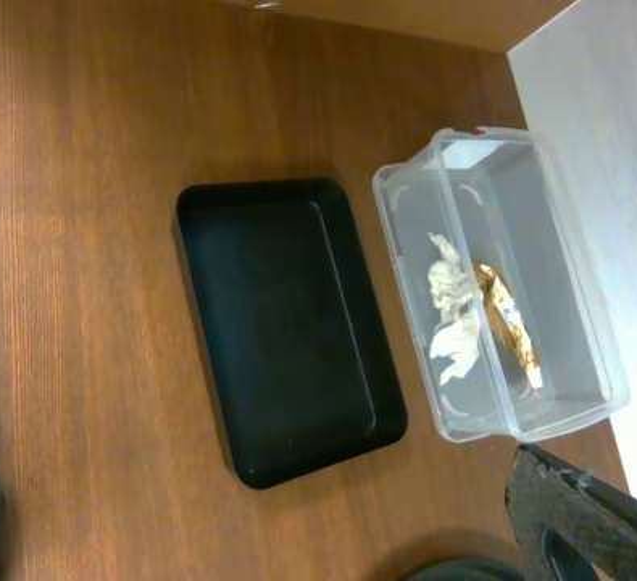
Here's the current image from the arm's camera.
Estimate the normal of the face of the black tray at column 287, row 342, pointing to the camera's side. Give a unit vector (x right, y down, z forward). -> (0.50, -0.24, -0.83)
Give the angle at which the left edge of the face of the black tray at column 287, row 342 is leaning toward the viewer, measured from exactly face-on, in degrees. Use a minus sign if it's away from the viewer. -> 27
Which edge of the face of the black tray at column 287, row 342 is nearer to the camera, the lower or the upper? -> Lower.
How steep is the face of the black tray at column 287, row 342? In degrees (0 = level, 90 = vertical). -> 0 deg.
